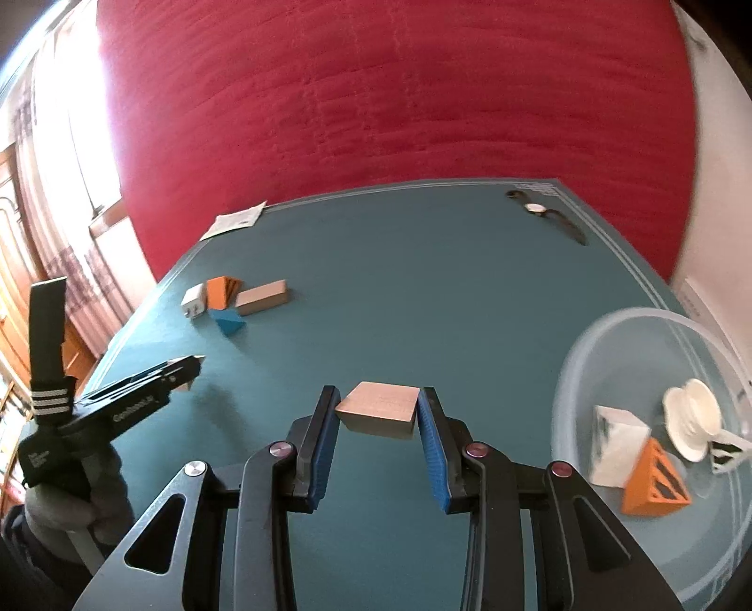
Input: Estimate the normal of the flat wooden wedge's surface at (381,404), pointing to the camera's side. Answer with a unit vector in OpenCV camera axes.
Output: (-0.05, -0.92, -0.38)
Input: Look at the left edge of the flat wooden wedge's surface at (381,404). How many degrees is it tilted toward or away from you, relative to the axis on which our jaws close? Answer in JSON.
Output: {"direction": "away", "degrees": 3}
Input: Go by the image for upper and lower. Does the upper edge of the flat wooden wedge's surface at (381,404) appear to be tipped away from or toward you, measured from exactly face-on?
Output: away
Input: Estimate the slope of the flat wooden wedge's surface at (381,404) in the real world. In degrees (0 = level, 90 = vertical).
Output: 19°
